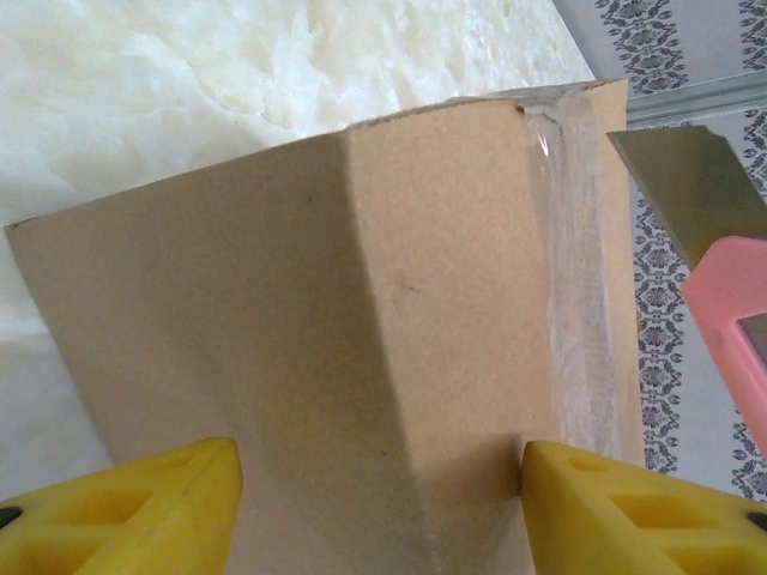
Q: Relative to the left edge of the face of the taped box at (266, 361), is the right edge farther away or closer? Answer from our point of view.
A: Closer.
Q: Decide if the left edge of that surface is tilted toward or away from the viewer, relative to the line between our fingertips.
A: Away.
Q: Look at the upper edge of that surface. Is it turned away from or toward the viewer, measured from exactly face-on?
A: Toward.
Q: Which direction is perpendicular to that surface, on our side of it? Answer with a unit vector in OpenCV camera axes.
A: (-0.60, 0.33, -0.73)
